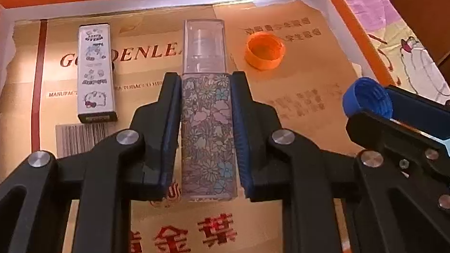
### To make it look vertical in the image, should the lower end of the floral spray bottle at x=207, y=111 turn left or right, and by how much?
turn it left by 2°

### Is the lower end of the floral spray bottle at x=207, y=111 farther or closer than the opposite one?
closer

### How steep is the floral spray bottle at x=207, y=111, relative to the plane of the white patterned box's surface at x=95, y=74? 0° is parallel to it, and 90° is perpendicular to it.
10°

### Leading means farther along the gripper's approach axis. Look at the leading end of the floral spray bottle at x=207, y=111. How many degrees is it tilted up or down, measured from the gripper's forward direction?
up by 37°

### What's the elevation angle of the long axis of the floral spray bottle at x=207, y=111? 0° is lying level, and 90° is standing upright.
7°

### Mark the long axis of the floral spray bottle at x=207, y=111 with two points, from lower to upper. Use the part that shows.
x=211, y=201 and x=204, y=20

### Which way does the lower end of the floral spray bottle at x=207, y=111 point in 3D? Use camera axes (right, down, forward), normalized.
[0.06, 0.97, -0.23]

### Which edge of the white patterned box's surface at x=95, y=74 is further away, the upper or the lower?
the upper edge

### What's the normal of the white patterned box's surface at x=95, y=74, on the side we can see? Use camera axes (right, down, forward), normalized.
[0.18, -0.40, -0.90]

